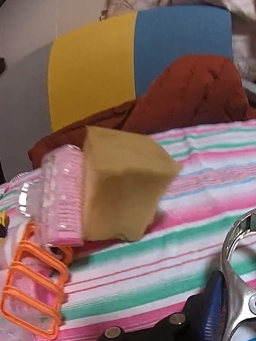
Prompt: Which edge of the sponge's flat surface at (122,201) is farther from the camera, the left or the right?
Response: the right edge

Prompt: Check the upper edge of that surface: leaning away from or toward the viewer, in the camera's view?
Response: toward the viewer

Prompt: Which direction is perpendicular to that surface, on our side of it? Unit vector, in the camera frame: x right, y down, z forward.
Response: (0.17, 0.60, -0.78)

